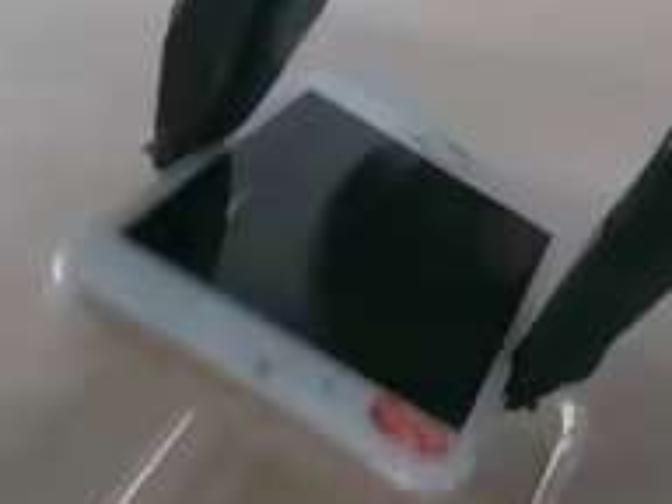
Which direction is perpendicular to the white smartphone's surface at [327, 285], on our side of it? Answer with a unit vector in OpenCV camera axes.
(0.35, -0.82, -0.46)

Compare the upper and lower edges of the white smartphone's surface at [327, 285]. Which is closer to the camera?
Lower.

